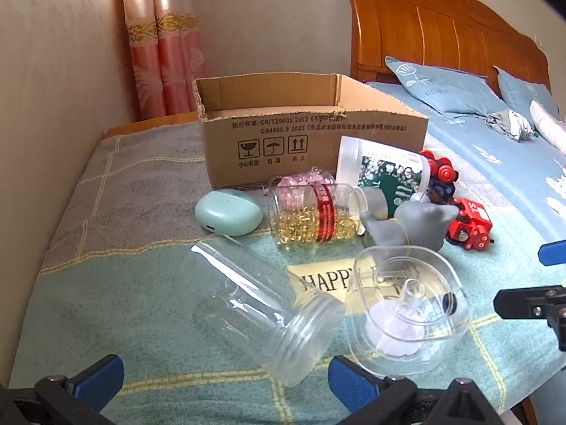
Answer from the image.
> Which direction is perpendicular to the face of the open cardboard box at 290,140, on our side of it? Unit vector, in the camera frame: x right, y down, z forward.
(0.28, 0.57, -0.77)
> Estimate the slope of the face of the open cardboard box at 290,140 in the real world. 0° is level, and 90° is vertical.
90 deg
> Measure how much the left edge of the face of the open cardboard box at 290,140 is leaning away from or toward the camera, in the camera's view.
20 deg toward the camera
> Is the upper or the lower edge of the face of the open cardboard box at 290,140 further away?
the lower edge
